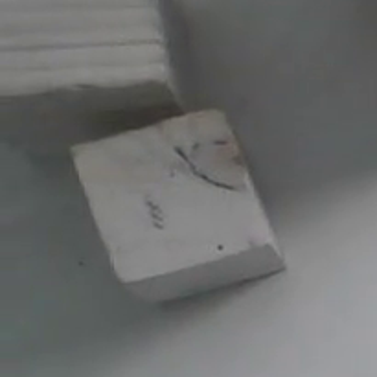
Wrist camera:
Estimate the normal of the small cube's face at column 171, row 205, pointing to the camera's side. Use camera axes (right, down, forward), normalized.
x=-0.19, y=-0.25, z=-0.95
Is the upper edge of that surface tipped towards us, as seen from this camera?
no
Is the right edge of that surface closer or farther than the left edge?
closer
